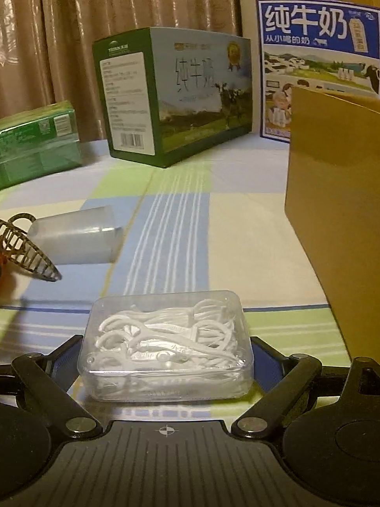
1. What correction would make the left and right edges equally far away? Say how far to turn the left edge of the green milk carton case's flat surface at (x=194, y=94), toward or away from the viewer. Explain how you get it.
Normal (right, down, forward): (0.78, 0.35, -0.52)
Result: Turn it 53 degrees away from the viewer.
